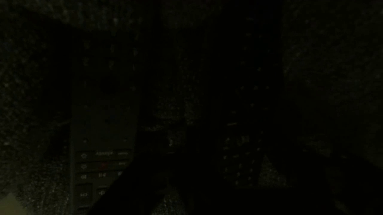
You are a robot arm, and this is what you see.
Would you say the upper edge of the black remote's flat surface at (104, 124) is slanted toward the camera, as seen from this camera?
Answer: Yes.
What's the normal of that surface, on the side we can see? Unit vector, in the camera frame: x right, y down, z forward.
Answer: [0.37, 0.42, -0.83]
